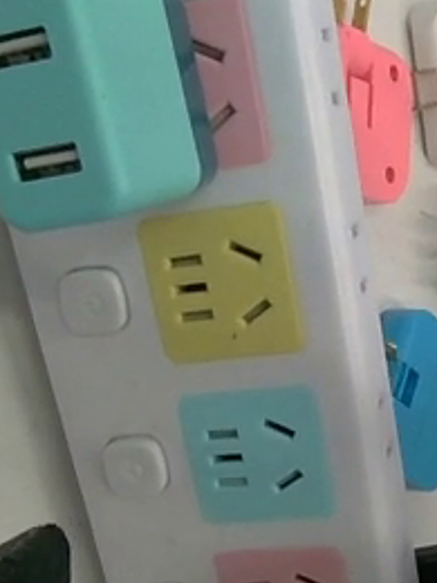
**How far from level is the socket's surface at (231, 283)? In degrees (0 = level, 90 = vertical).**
63 degrees

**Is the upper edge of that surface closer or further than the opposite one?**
Closer

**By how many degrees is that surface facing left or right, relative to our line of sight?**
Left by 16 degrees

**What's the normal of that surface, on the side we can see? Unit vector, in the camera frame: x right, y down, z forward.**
[-0.28, 0.28, -0.92]

